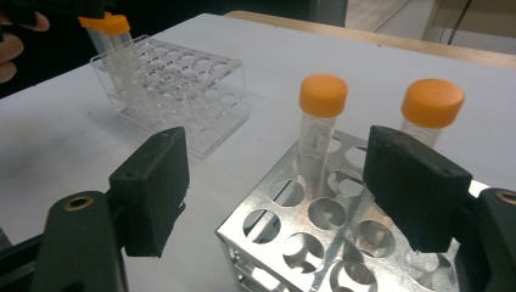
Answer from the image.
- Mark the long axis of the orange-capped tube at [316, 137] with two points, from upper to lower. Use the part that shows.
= [325, 74] and [306, 198]
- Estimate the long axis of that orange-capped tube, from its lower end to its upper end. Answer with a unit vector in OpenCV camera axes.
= (-0.03, -0.74, -0.68)
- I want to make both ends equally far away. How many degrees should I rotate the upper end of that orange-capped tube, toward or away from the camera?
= turn it 43 degrees away from the camera
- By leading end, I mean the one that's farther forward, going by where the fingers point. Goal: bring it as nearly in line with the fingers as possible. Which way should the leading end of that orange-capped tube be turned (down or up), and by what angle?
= turn it 65 degrees up
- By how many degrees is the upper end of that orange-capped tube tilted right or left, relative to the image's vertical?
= 9 degrees right
